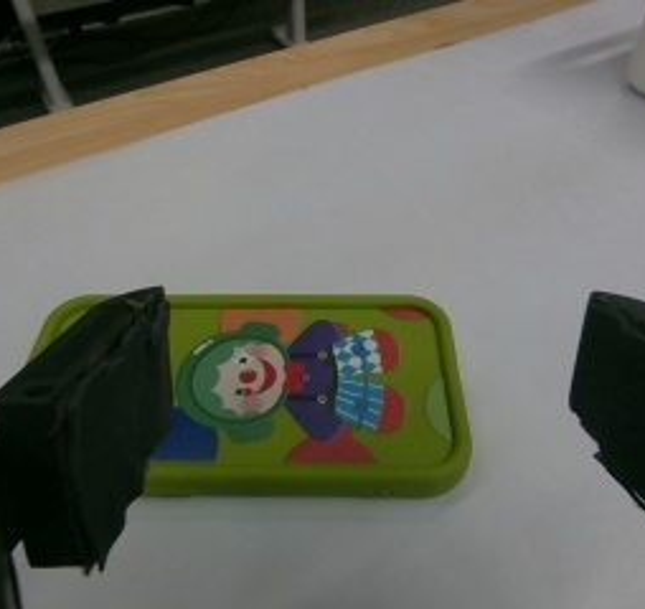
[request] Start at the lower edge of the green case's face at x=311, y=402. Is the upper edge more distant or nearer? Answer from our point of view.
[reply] more distant
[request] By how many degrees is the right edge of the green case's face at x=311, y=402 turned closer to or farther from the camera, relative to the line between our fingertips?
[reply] 0°
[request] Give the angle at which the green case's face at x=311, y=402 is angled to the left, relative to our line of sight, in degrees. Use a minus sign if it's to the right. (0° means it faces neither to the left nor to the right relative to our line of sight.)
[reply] 1
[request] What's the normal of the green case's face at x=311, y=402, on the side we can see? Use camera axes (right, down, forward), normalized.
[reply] [0.00, -0.65, -0.76]
